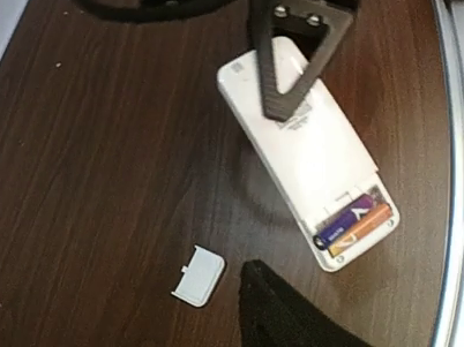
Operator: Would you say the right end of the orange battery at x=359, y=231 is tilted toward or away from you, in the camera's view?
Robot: Away.
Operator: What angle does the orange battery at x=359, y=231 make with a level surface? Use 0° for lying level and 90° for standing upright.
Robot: 9 degrees.
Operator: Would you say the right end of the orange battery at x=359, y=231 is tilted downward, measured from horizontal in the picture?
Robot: No.
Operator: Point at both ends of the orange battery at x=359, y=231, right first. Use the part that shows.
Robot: x=388, y=206 and x=329, y=253
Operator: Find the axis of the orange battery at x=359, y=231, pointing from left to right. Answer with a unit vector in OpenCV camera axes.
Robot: (0.84, -0.53, 0.11)
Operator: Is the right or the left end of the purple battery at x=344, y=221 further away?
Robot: Right.
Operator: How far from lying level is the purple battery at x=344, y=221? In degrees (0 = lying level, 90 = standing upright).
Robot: 8 degrees.
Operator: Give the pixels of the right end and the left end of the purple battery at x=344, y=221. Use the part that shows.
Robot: x=372, y=196 and x=316, y=245
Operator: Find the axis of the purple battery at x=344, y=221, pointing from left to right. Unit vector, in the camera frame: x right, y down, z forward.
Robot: (0.80, -0.58, 0.11)
